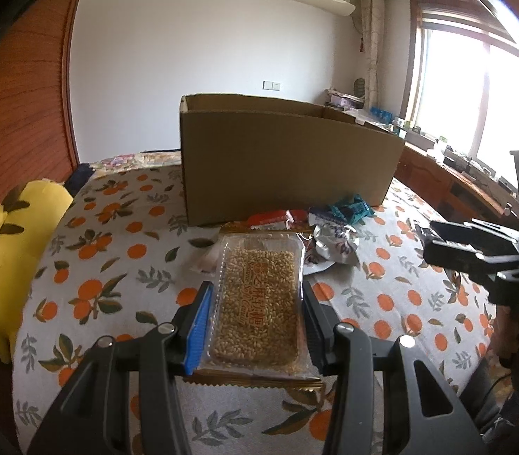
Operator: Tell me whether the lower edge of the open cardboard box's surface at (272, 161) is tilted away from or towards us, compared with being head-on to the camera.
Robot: Away
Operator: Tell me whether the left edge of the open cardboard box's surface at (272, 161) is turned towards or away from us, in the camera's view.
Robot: Towards
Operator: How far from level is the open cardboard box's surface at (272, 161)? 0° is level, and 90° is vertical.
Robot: 88°
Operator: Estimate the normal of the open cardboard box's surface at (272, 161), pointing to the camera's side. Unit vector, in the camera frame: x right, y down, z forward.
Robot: (0.32, 0.64, -0.70)
